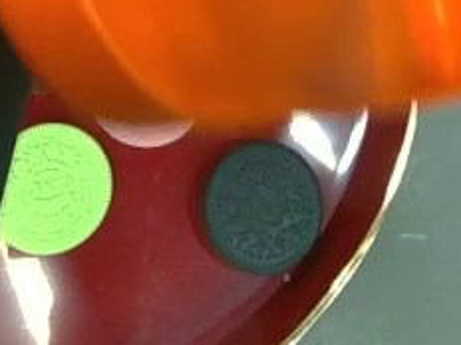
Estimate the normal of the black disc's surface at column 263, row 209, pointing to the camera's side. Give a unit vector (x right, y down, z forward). x=0.15, y=-0.06, z=-0.99
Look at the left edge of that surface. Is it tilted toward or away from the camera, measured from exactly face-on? toward
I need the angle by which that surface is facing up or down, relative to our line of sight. 1 degree up
